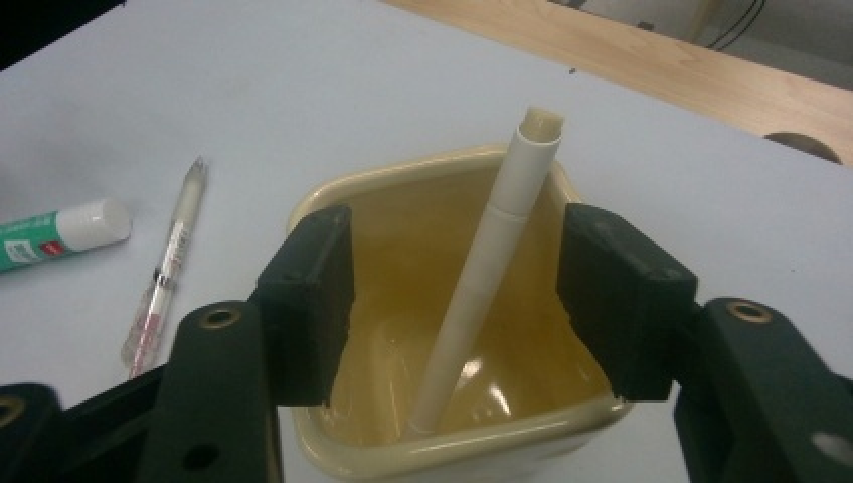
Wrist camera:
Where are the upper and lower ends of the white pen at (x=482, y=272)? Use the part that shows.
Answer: (x=545, y=110) and (x=418, y=436)
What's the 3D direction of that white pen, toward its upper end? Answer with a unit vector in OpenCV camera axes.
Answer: [0.28, -0.87, -0.40]
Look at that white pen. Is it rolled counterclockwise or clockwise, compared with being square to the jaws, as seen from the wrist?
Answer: Clockwise
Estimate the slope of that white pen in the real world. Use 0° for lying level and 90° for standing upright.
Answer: 51 deg
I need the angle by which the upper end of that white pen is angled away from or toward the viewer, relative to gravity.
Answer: 35 deg away from the viewer
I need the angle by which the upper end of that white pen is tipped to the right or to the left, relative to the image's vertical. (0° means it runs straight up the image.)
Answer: 21 deg to the right
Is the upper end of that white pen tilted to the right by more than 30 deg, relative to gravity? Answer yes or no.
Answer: No
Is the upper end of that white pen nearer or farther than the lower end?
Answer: Nearer
